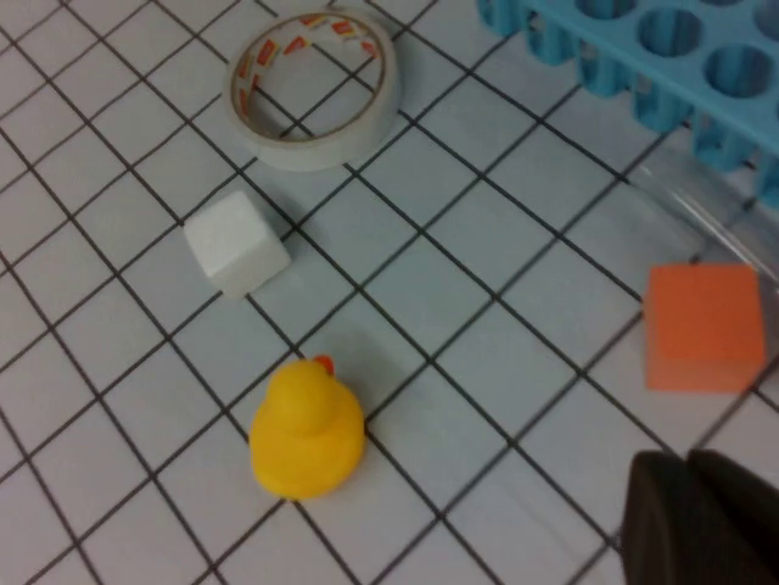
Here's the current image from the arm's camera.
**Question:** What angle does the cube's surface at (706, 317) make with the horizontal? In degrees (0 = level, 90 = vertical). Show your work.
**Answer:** Normal (right, down, forward): x=-0.18, y=-0.44, z=-0.88
Up: x=-0.15, y=-0.44, z=-0.88
Result: 2°

